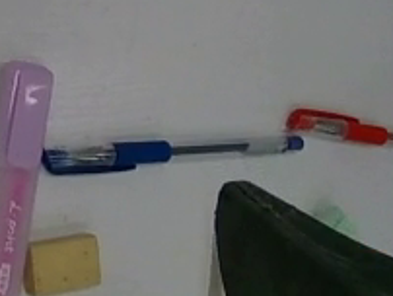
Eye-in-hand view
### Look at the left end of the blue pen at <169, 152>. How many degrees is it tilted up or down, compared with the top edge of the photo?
5° down

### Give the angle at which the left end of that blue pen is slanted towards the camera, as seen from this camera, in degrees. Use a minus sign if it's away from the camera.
39

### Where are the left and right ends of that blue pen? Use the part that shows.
<43, 162> and <302, 141>

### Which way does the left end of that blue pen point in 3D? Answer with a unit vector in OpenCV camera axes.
x=-0.76, y=0.07, z=-0.64

